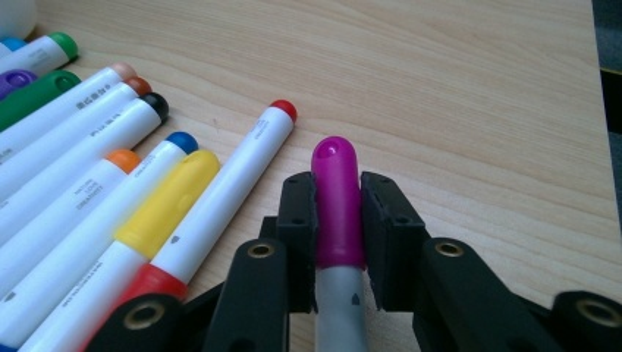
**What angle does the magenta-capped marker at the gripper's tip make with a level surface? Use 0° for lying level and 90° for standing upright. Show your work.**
Ends: upper <334, 136>; lower <341, 269>
Axis, lower to upper (right, down, forward): (0.01, -0.83, 0.56)
Up: (0.01, -0.55, -0.83)
Result: 1 deg

